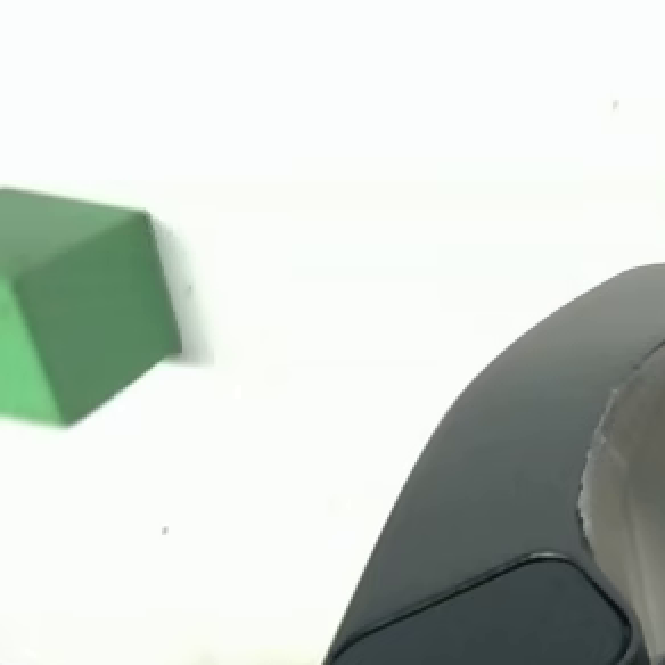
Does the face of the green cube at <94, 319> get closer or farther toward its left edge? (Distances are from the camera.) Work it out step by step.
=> Normal (right, down, forward): x=0.84, y=0.15, z=-0.52
Result: closer
